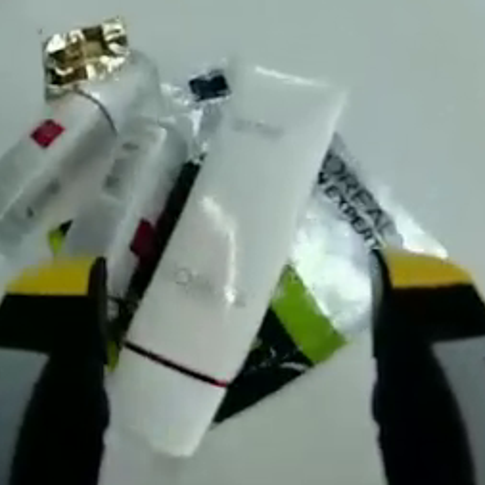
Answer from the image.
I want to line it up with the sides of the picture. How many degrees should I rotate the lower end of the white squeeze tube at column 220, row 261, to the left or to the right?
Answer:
Turn it 22 degrees to the right
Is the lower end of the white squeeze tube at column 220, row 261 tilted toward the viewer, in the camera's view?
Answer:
Yes
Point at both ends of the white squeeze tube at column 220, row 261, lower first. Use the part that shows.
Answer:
column 141, row 443 and column 292, row 71
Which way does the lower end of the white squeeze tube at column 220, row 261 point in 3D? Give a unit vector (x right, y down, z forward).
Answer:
[-0.32, 0.88, -0.35]
